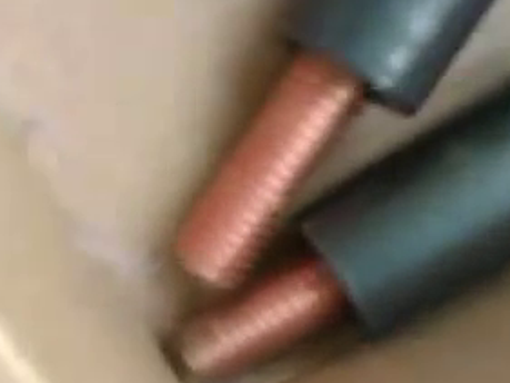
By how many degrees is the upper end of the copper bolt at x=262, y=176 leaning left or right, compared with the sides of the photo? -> right by 33 deg
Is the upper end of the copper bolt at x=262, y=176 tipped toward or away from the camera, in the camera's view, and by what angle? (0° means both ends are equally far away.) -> toward by 2 deg
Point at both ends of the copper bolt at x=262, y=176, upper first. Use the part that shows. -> x=334, y=63 and x=196, y=279
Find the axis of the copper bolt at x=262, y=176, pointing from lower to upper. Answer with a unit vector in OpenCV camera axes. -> [0.53, -0.84, -0.05]
